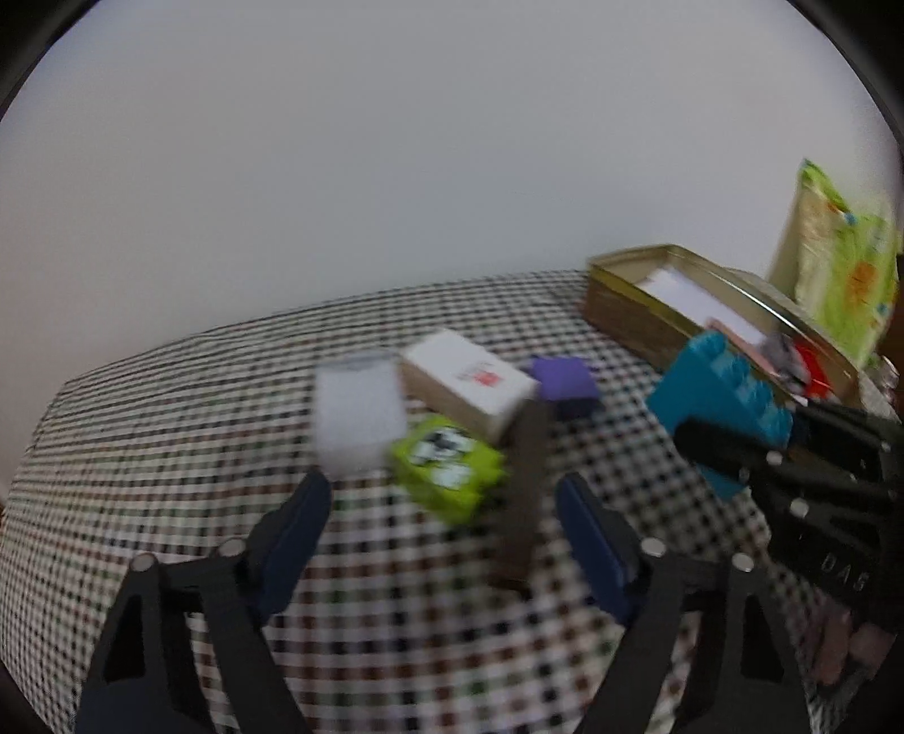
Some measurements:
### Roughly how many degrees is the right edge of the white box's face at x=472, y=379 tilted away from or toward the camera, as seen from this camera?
4 deg away from the camera

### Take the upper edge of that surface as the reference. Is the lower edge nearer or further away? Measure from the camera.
nearer

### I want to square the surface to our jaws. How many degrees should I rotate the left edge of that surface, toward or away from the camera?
turn it 2 deg toward the camera

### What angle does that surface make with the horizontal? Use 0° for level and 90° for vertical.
1 deg

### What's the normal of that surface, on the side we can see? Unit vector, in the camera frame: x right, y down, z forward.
x=0.00, y=-0.76, z=-0.65

